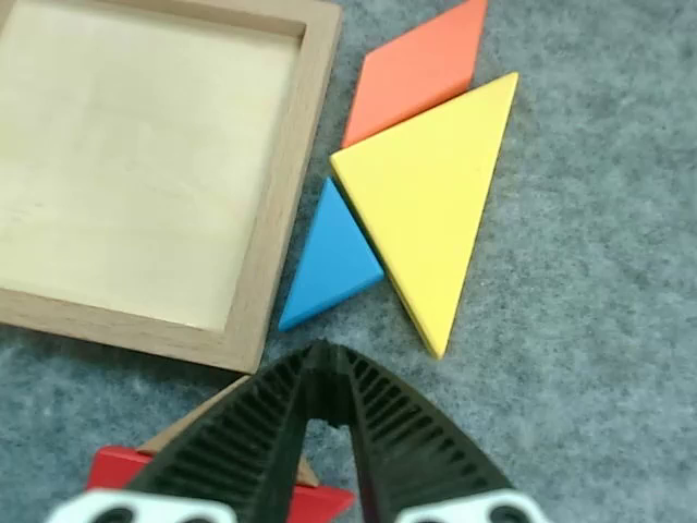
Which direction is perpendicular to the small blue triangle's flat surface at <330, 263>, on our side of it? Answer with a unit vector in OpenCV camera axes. [0.00, -0.25, -0.97]
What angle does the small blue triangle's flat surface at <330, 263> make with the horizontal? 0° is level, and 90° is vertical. 1°
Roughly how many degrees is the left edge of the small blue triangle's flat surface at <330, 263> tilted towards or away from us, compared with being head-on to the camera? away from us by 2°
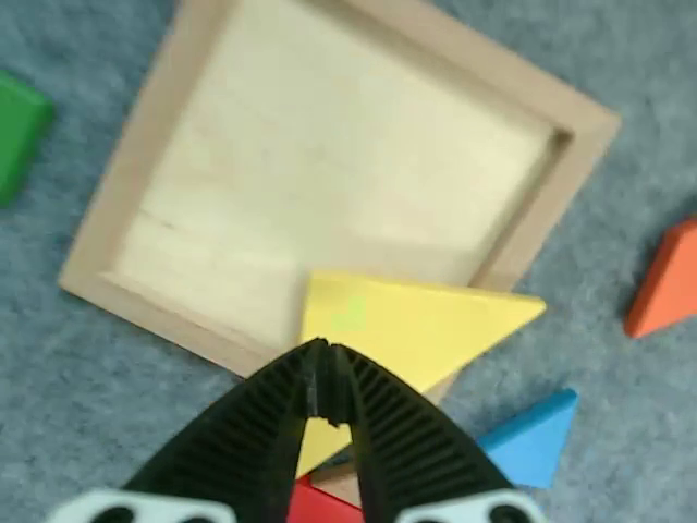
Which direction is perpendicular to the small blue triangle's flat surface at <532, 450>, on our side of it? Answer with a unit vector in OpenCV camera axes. [-0.02, 0.20, -0.98]
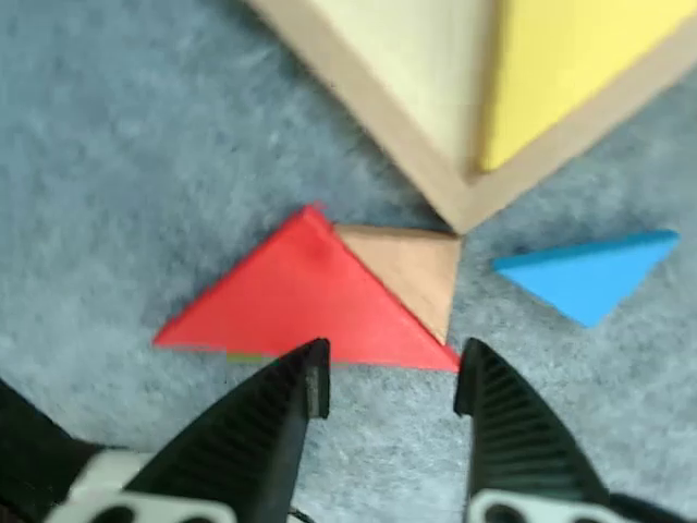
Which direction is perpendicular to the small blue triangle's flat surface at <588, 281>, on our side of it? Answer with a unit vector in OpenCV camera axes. [-0.05, 0.43, -0.90]
